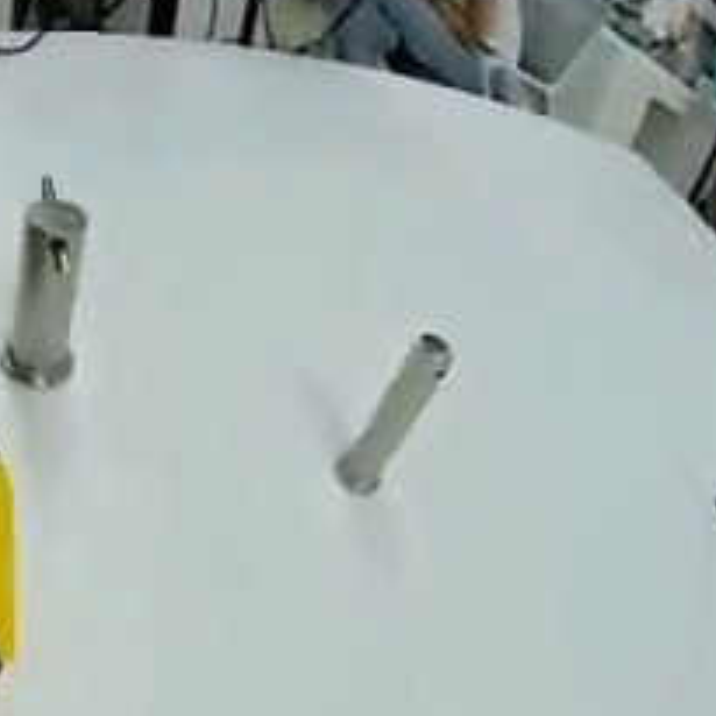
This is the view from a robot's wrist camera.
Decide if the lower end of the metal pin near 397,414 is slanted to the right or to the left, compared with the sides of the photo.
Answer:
left
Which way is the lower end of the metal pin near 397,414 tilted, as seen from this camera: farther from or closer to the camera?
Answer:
farther
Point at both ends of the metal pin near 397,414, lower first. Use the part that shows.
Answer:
348,486 and 442,340
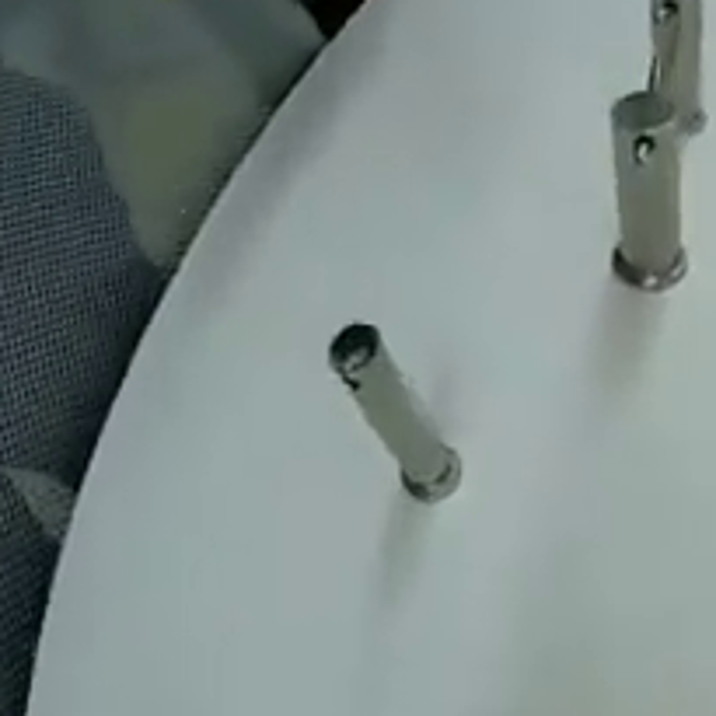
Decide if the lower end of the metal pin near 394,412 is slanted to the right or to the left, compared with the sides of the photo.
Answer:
right
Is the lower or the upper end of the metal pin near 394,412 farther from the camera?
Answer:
lower
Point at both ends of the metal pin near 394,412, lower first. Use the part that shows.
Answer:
447,495 and 344,328
